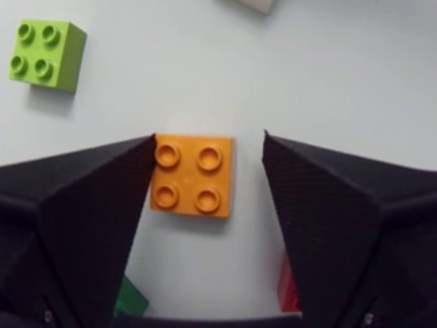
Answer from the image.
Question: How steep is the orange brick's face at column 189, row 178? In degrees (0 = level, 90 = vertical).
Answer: 2°

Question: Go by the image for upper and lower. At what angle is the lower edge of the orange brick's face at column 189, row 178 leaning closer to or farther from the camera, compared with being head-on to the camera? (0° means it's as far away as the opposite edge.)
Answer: farther by 8°

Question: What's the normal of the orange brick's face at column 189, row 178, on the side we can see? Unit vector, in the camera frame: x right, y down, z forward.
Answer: (-0.03, 0.09, -1.00)

